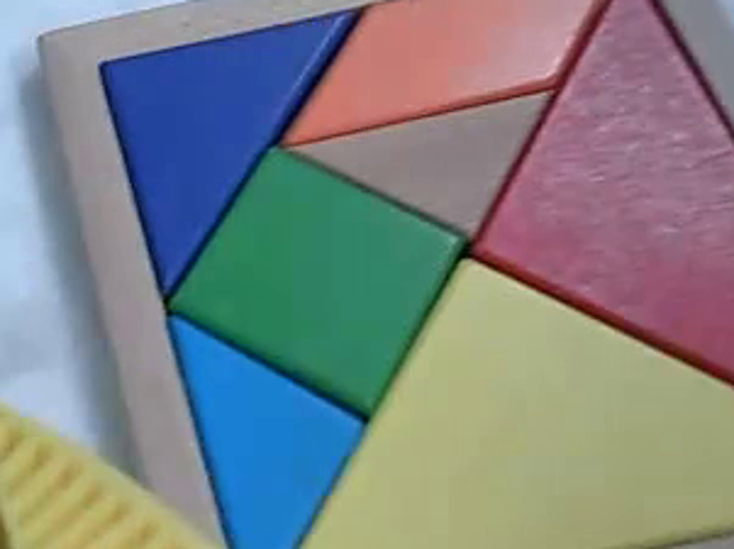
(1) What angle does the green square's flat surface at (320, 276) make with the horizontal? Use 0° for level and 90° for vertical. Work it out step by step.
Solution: Normal (right, down, forward): x=0.17, y=-0.42, z=-0.89
Up: x=0.17, y=-0.42, z=-0.89
Result: 0°
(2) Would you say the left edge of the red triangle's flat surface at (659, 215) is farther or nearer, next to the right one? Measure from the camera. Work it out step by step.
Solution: Normal (right, down, forward): x=0.17, y=-0.42, z=-0.89
Result: Nearer
